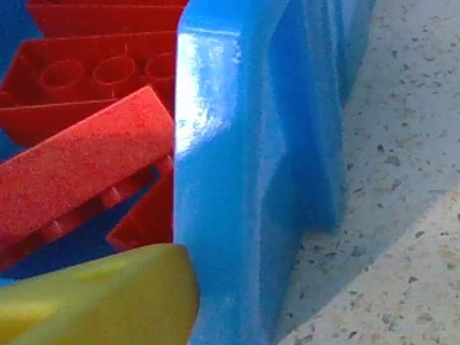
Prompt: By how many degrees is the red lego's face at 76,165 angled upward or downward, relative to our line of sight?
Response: 8° down

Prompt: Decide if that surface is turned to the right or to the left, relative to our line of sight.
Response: left

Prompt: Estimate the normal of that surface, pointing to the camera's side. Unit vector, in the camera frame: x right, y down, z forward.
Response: x=-0.07, y=0.16, z=-0.98

